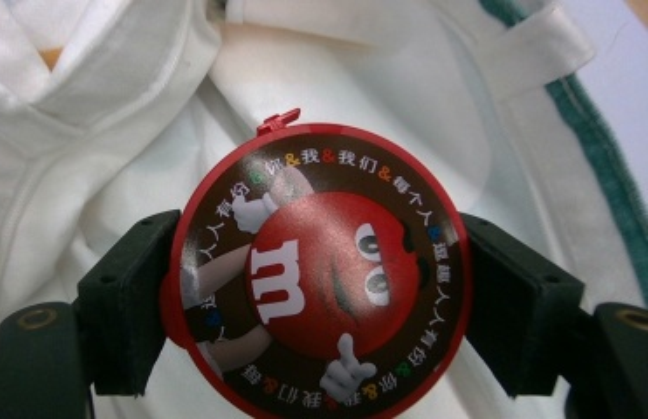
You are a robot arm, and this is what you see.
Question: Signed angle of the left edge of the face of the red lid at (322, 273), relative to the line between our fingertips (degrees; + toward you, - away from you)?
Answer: 2

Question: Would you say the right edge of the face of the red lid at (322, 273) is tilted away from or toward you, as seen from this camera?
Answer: Away

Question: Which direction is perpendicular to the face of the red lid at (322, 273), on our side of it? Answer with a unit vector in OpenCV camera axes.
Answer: [0.16, -0.08, -0.98]

